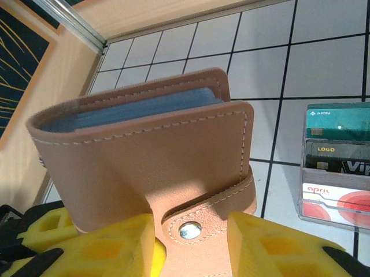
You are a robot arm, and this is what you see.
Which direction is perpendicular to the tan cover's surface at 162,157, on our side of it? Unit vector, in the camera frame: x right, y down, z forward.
[0.22, 0.50, -0.83]
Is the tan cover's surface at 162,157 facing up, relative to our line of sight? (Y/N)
N
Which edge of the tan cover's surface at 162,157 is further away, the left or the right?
The right edge.
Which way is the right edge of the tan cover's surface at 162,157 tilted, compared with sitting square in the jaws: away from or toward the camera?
Away from the camera.
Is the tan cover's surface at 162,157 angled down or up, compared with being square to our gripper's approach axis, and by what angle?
6° down.
